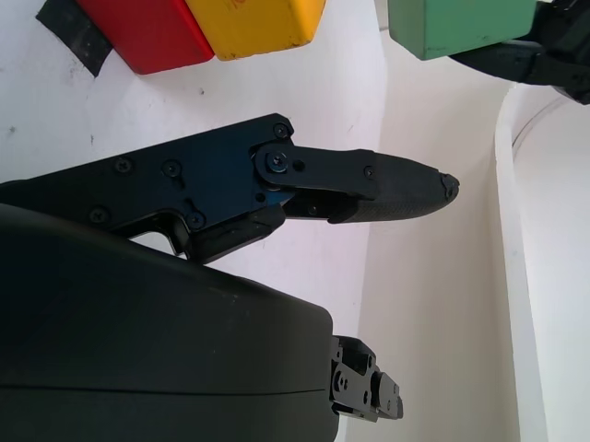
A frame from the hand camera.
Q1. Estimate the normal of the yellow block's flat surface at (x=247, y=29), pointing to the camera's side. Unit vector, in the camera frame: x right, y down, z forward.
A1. (-0.20, 0.86, -0.47)

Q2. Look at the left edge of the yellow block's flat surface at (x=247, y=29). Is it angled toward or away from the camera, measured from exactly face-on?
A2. Away

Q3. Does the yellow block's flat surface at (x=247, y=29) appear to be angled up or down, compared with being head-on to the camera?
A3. Down

